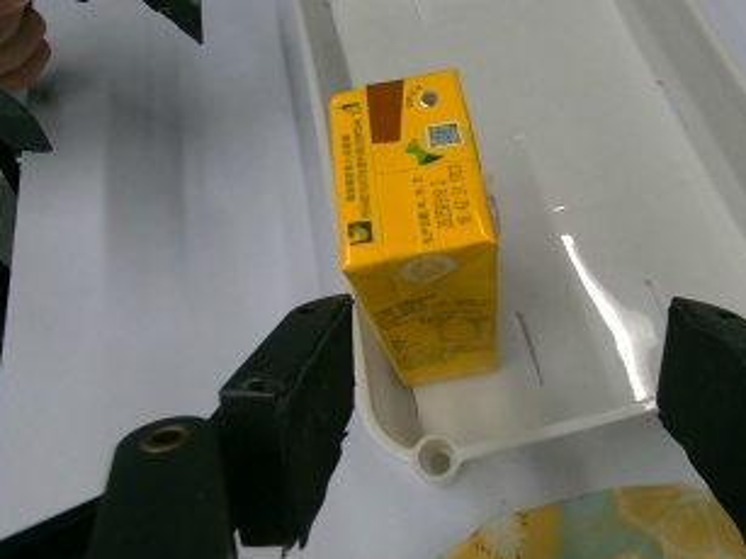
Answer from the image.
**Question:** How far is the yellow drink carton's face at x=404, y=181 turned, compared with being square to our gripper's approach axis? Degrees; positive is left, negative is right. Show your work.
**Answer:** Normal (right, down, forward): [-0.19, -0.45, -0.87]
Fingers: [0.14, -0.29, 0.95]
Result: 5

